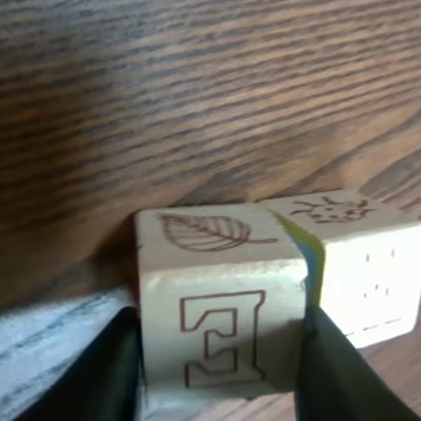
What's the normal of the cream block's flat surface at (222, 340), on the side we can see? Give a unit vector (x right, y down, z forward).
[0.14, 0.34, -0.93]
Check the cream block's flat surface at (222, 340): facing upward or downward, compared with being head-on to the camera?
down
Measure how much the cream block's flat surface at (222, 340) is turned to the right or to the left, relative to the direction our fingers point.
right by 8 deg
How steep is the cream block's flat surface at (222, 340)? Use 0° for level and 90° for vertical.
17 deg
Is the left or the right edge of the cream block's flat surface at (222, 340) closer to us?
left
